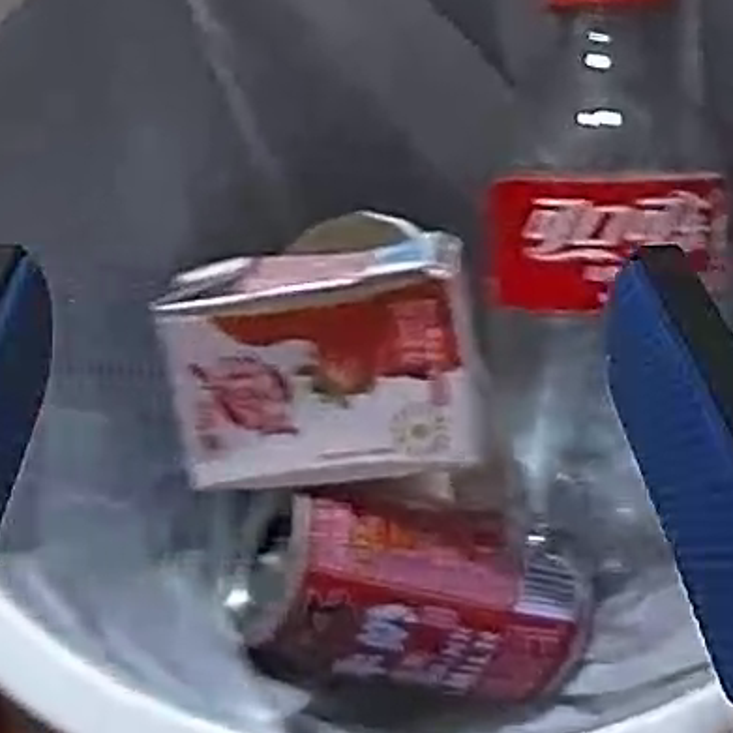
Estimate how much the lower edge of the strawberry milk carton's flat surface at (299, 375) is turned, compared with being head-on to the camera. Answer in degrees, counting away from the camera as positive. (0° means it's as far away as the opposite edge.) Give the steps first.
Normal (right, down, forward): x=0.00, y=0.33, z=-0.94
Result: 20
